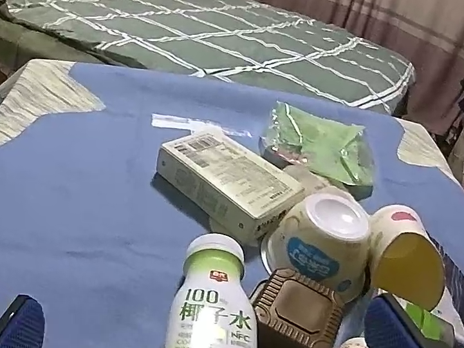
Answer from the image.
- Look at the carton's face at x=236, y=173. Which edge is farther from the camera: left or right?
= right
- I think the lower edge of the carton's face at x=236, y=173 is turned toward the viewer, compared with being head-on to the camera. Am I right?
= yes
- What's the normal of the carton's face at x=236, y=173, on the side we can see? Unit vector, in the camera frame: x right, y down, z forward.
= [0.23, -0.80, -0.55]
